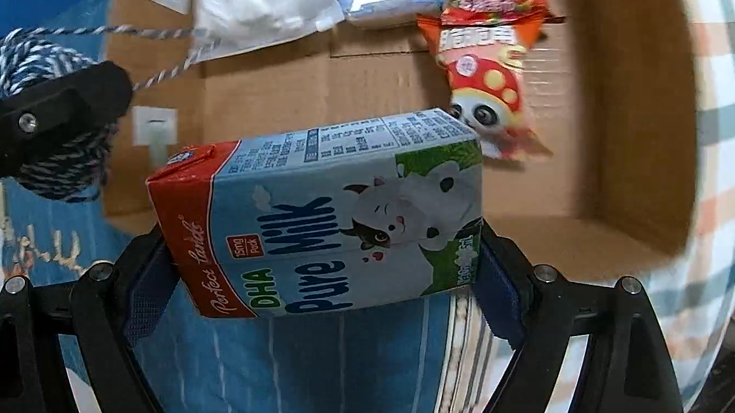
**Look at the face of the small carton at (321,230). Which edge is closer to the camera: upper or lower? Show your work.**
Normal (right, down, forward): [0.09, 0.50, -0.86]
Result: upper

